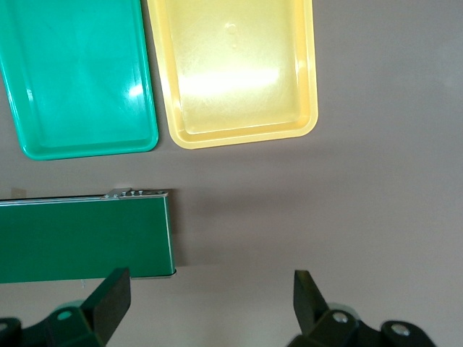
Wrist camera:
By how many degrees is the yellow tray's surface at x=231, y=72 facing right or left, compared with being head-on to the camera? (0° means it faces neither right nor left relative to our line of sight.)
0 degrees
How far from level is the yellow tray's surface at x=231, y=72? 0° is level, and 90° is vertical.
1 degree
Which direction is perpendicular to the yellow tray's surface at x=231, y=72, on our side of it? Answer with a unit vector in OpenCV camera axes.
(0.00, 0.23, -0.97)
